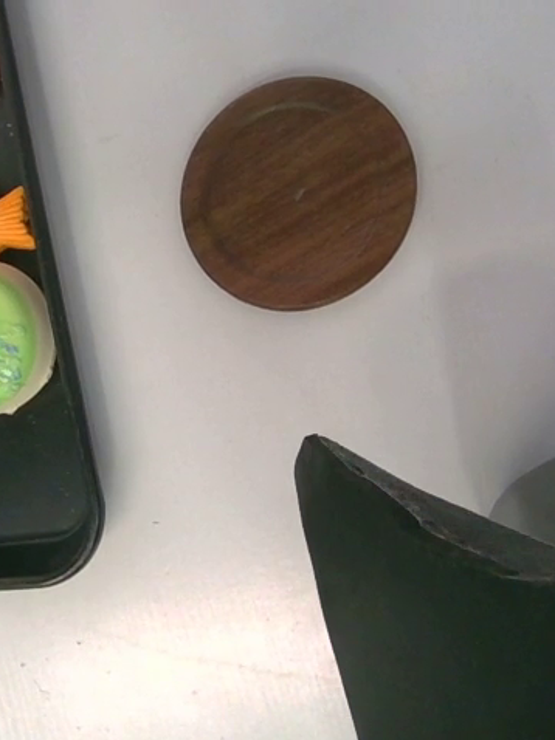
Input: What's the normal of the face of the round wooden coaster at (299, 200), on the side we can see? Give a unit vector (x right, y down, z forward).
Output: x=-0.16, y=0.07, z=-0.98
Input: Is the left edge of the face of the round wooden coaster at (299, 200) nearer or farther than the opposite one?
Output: Farther
